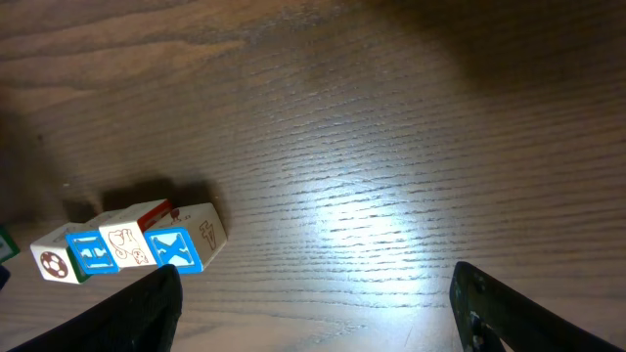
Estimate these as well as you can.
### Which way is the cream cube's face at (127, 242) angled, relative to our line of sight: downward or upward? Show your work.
Normal (right, down, forward): [-0.23, 0.29, -0.93]
Result: downward

